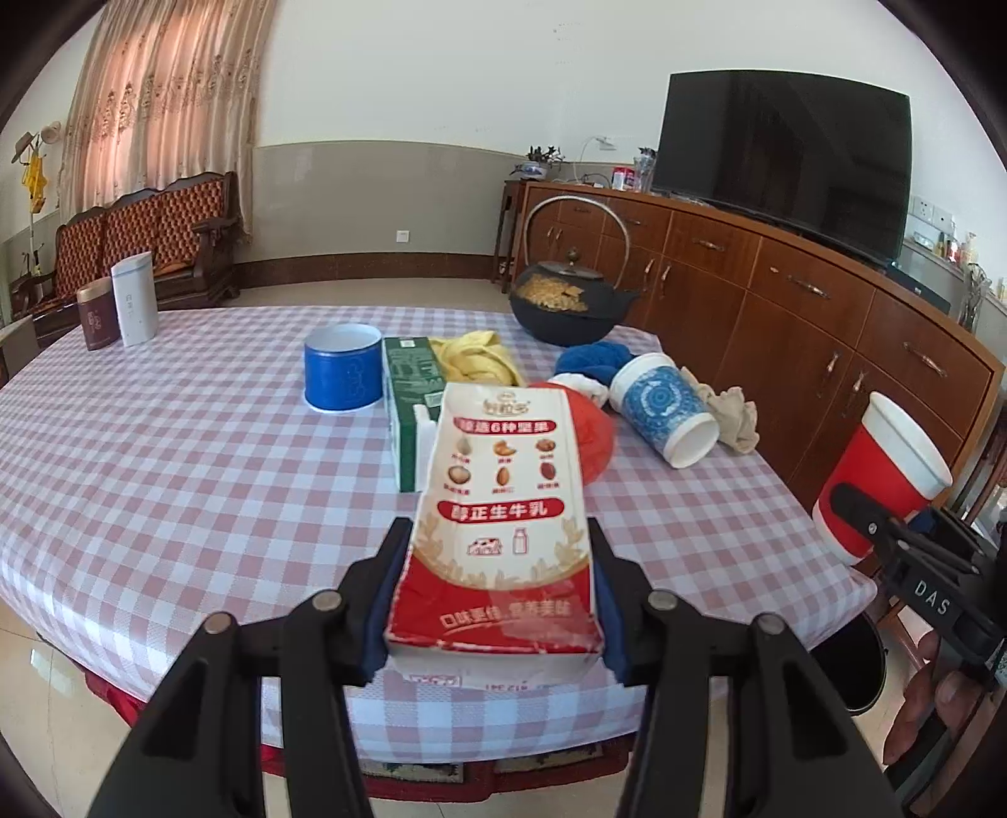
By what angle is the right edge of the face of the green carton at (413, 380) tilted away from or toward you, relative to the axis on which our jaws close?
7 deg away
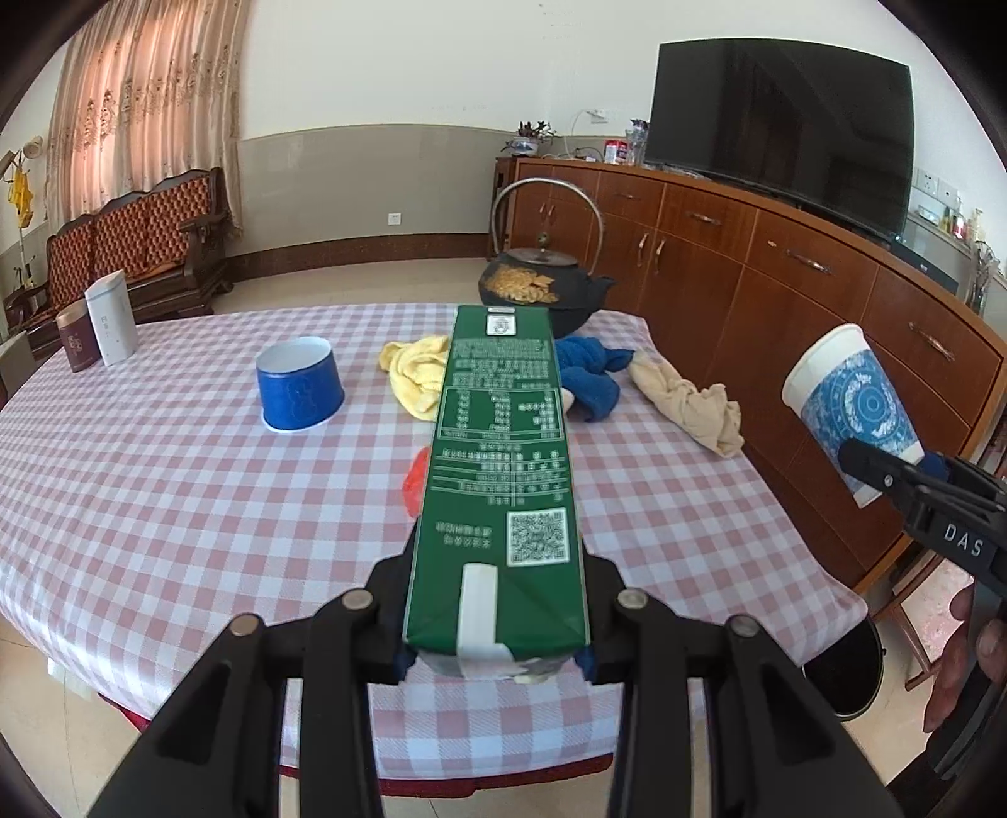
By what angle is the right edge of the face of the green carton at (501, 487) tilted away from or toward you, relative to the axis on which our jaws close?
0 deg
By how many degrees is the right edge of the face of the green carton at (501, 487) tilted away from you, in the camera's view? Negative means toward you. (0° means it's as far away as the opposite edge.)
2
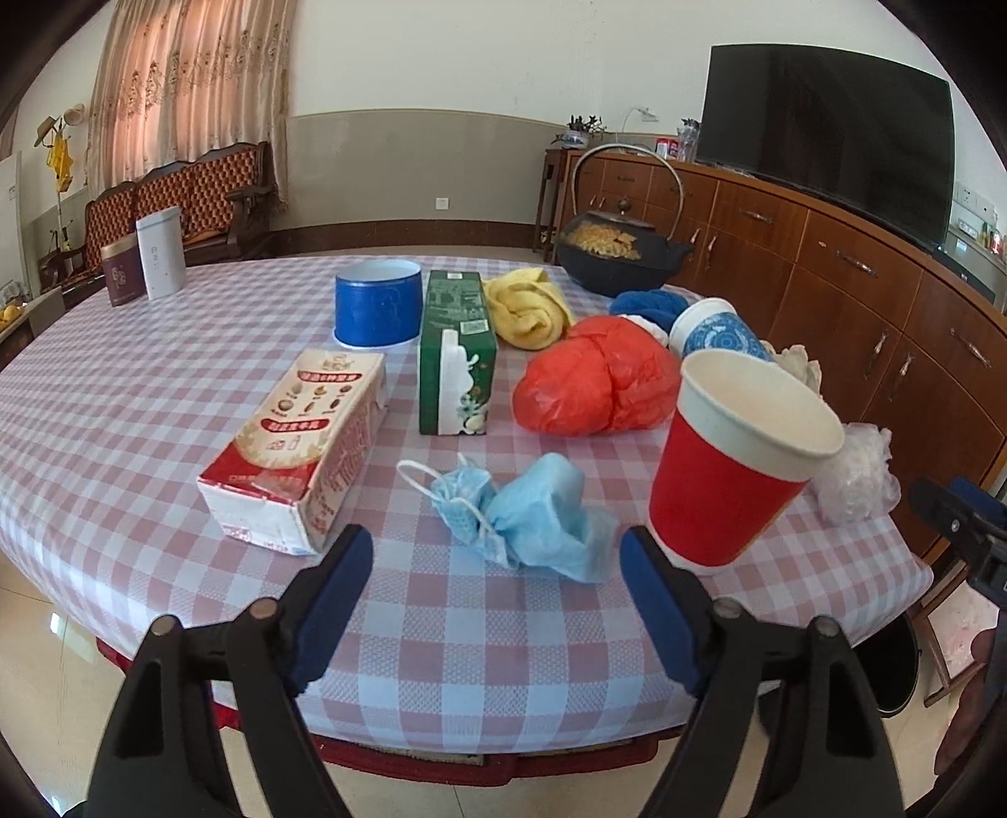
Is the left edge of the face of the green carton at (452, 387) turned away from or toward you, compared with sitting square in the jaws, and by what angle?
1 deg toward
